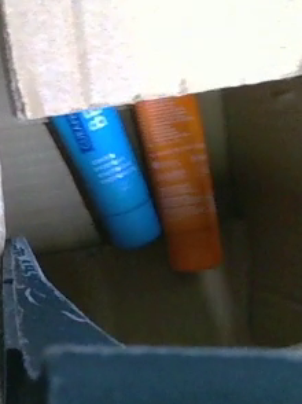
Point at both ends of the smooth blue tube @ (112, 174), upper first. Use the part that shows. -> (83, 104) and (141, 246)
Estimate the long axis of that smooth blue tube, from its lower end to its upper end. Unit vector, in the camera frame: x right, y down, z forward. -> (-0.32, -0.85, -0.41)
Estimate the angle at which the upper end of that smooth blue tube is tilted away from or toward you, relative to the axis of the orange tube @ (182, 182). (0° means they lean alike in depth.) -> toward by 8°
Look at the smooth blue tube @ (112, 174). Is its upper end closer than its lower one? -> yep
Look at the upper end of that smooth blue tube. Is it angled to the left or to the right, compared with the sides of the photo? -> left
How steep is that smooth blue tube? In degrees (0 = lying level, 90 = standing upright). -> 7°
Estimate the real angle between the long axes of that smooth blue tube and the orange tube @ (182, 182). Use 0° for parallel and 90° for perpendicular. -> 11°
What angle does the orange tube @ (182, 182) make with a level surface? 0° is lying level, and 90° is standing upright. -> 3°
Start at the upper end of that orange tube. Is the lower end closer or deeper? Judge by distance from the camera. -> deeper
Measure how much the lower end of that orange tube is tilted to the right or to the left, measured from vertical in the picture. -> right by 12°
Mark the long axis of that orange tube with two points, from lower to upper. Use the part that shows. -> (200, 271) and (163, 96)
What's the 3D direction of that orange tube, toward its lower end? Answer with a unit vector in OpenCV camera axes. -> (0.20, 0.94, 0.28)
